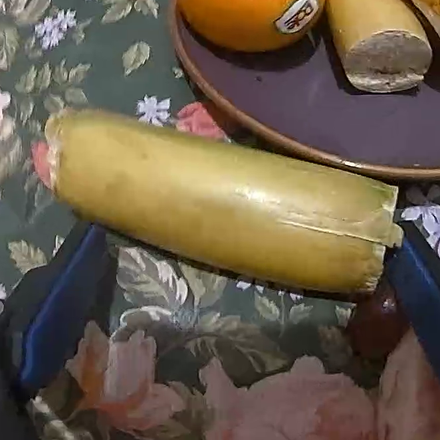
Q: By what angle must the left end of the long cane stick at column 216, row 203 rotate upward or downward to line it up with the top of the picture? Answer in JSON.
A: {"turn": "down", "degrees": 18}
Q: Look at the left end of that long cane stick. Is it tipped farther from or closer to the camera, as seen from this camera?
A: farther
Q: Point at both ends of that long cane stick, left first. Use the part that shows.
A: column 40, row 140 and column 396, row 254
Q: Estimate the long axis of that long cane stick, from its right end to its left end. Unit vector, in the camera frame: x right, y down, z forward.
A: [-0.94, -0.30, 0.14]
